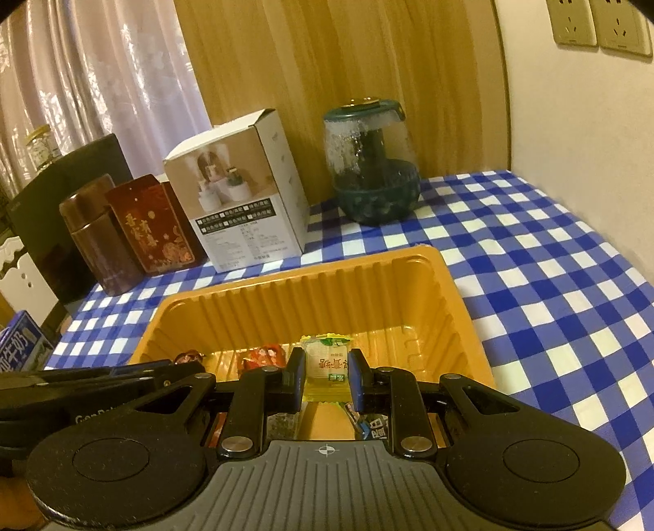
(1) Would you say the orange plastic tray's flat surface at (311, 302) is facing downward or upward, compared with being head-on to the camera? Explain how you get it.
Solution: Normal (right, down, forward): [-0.09, 0.36, -0.93]
Result: Down
